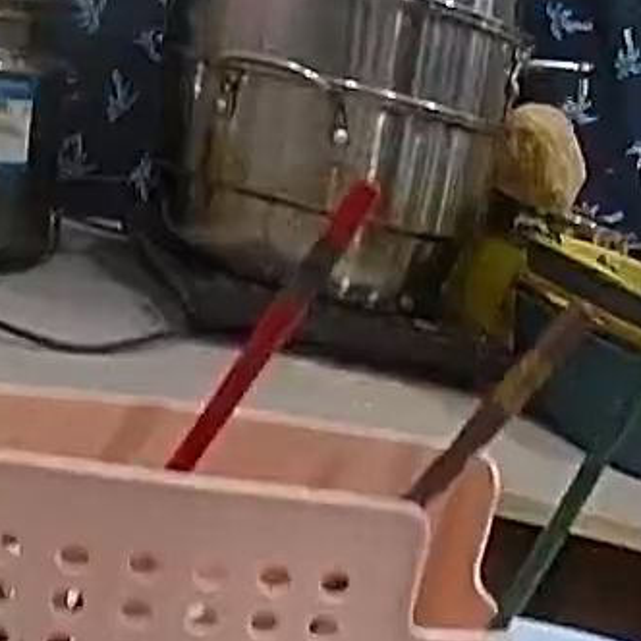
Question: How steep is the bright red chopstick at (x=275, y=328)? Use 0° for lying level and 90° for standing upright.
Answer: 65°

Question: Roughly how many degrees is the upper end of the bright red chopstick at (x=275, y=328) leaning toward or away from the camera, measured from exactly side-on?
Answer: Toward by 4°

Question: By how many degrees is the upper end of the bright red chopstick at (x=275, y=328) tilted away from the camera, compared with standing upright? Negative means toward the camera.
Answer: 8

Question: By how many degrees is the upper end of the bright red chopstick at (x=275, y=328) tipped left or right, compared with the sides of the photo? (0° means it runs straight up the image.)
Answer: Right by 35°

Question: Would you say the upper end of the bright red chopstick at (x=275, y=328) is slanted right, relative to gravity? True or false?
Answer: True

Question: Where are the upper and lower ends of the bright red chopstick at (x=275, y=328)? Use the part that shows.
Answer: (x=374, y=185) and (x=174, y=472)

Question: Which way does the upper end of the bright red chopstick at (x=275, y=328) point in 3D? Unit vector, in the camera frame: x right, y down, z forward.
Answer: (0.58, -0.81, -0.04)

